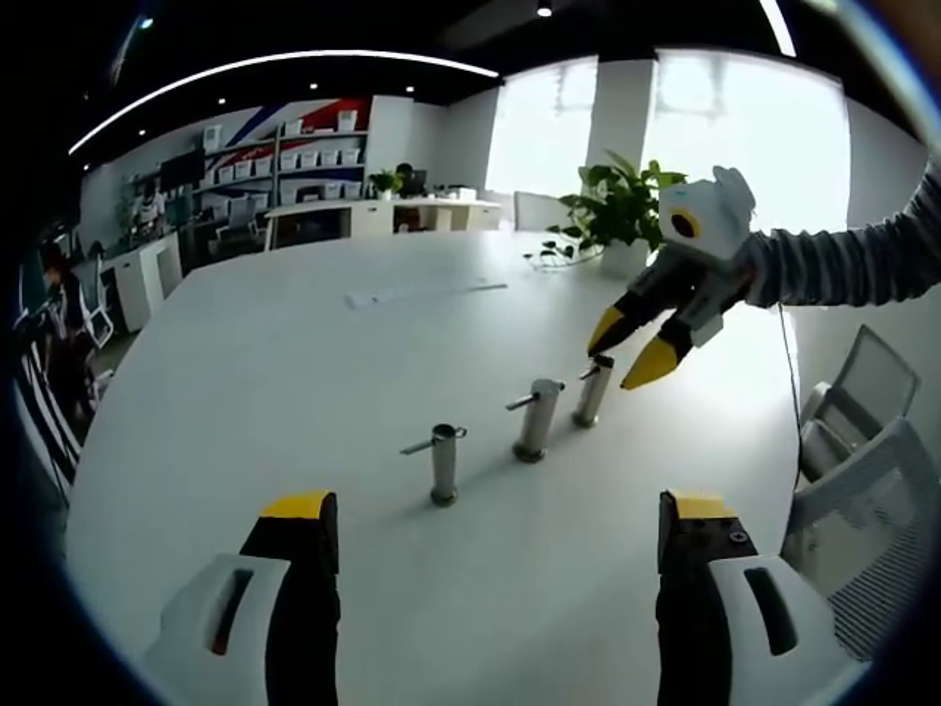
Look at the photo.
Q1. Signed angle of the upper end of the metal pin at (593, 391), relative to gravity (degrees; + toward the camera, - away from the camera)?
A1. -1

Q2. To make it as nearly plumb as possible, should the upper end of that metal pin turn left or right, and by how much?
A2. Turn it right by 2°

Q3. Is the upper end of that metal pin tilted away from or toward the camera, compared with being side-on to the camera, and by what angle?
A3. Toward by 32°

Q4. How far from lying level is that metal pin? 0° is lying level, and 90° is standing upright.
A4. 88°

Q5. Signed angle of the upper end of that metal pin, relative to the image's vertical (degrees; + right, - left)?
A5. 18

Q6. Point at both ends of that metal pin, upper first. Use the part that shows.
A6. (604, 355) and (581, 426)

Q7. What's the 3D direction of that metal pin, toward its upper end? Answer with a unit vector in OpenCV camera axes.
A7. x=0.06, y=-0.87, z=-0.48

